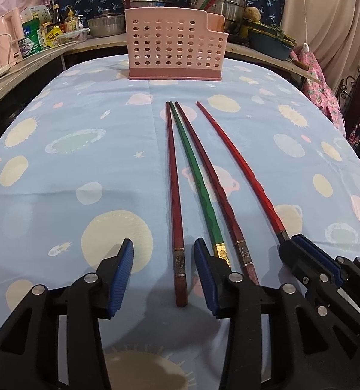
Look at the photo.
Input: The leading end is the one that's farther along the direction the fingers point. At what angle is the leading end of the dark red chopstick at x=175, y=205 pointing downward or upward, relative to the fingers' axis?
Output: 41 degrees up
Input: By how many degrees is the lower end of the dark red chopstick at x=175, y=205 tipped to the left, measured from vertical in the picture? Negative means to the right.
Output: -4
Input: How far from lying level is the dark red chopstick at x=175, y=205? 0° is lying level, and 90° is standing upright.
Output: 0 degrees
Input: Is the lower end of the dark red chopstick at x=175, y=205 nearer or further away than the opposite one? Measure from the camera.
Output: nearer
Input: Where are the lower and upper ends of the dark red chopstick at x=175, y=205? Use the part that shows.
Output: x=181, y=307 and x=167, y=102
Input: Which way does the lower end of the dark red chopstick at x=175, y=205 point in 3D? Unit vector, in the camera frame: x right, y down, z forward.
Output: (0.07, 0.83, -0.55)
